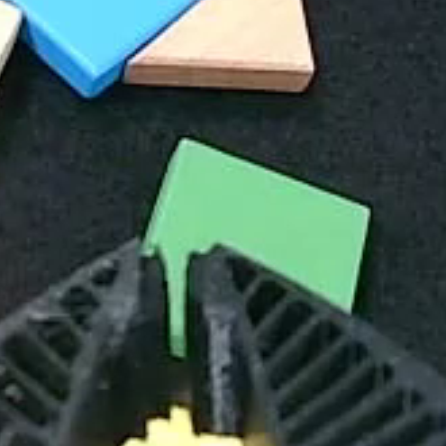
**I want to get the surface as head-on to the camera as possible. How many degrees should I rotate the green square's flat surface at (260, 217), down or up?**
turn it 24 deg down

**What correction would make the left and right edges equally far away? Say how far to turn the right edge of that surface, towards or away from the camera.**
turn it 19 deg towards the camera

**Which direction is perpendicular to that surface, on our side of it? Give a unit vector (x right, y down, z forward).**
[0.27, -0.39, -0.88]

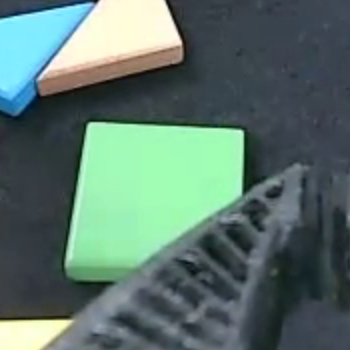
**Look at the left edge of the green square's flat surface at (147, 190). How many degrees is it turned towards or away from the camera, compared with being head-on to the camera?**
5 deg away

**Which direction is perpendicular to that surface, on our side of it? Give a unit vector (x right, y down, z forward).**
[-0.06, -0.44, -0.90]

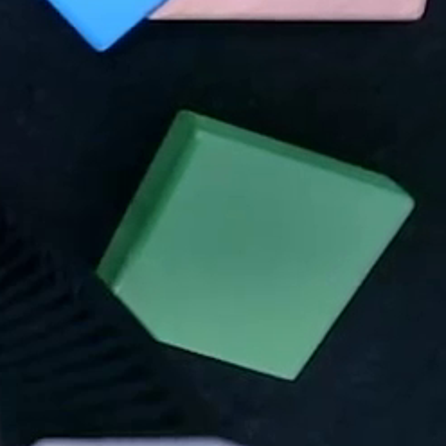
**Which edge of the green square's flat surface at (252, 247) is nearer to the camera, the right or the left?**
left

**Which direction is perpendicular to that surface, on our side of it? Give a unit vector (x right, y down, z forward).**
[0.29, 0.51, -0.81]

